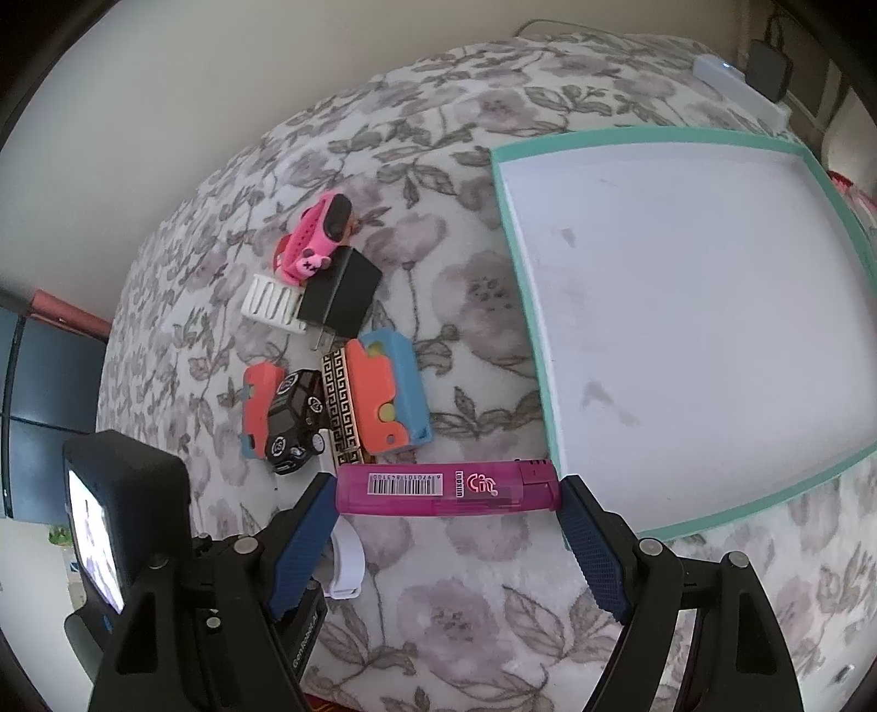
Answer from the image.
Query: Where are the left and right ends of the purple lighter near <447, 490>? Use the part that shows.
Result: <336, 488> and <559, 484>
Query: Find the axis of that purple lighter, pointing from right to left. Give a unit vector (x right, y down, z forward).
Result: (-1.00, 0.03, 0.04)
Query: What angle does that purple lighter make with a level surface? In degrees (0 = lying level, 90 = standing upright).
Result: 18 degrees.
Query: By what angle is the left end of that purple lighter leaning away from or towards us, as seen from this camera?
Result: 1 degree away from us.
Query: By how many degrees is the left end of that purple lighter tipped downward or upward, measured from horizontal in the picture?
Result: 1 degree downward.
